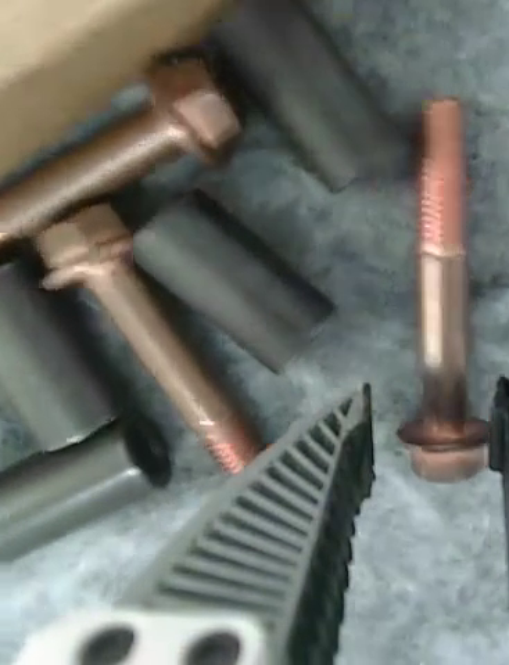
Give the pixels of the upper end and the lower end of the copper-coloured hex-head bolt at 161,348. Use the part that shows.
64,219 and 248,464

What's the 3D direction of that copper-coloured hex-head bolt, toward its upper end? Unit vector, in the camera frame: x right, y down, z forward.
[-0.56, -0.83, -0.04]

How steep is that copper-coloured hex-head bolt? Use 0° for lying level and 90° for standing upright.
1 degree

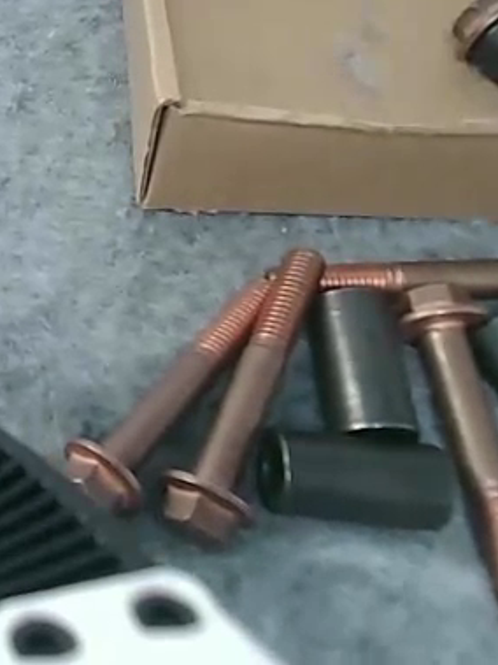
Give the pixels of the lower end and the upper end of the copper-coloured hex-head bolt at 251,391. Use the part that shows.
191,533 and 310,250

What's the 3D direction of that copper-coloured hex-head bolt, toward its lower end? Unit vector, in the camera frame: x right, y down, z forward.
[-0.33, 0.76, -0.56]

